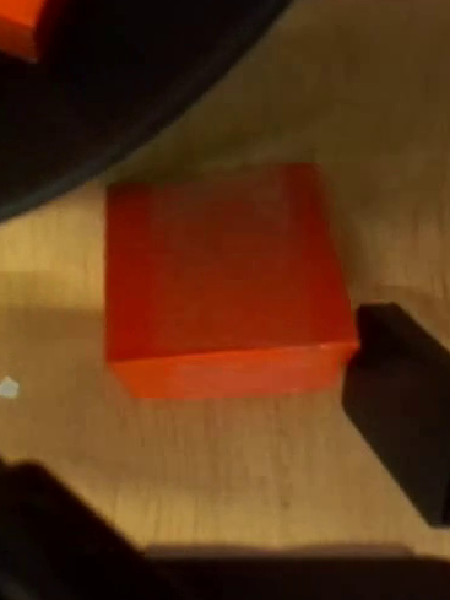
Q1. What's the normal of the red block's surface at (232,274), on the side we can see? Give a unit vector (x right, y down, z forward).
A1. [-0.06, -0.68, -0.73]

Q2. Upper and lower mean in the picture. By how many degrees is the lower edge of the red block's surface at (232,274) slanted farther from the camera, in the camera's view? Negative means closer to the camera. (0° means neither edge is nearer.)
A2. -45

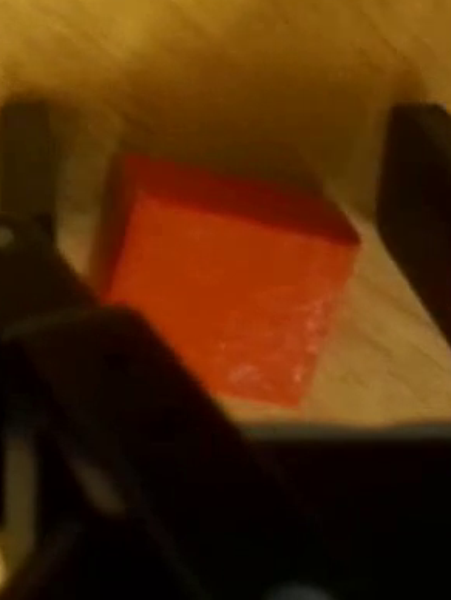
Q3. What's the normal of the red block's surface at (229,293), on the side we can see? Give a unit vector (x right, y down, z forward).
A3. [0.16, 0.49, -0.86]

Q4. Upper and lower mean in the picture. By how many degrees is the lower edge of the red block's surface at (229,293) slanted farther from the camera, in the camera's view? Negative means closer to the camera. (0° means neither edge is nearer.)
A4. 30

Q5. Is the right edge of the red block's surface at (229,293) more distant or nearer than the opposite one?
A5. More distant

